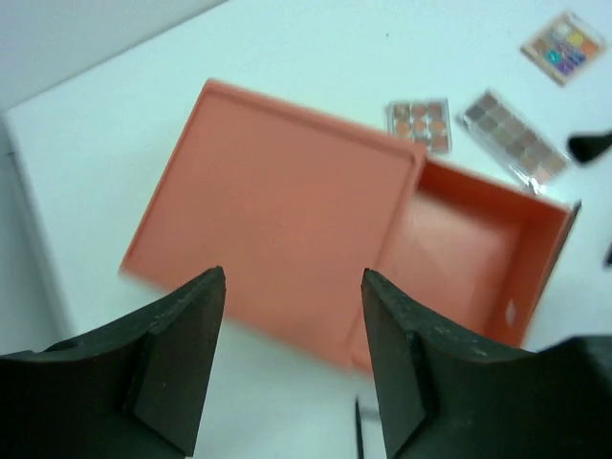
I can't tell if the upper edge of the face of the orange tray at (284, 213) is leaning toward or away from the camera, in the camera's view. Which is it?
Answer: Away from the camera
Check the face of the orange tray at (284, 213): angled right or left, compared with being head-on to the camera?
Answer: Left
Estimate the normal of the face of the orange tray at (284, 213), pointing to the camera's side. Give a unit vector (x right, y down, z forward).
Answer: [-0.14, -0.19, -0.97]
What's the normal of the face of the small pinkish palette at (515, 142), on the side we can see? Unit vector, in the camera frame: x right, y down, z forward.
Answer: [-0.14, -0.19, -0.97]
